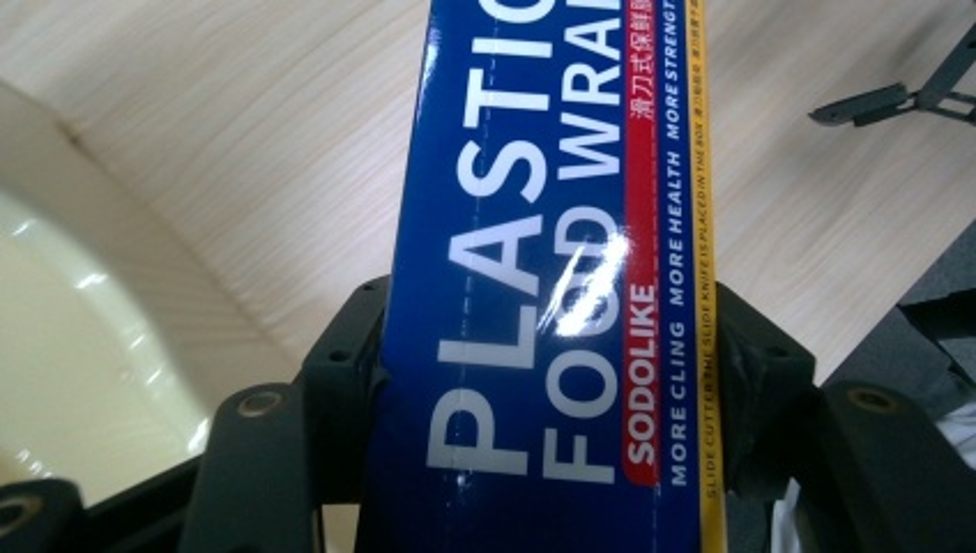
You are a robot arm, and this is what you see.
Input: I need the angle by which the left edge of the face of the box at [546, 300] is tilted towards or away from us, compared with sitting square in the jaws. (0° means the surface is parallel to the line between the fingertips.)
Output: away by 1°
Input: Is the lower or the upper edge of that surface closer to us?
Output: lower
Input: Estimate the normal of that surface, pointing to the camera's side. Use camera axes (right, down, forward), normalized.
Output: x=-0.02, y=-0.26, z=-0.96
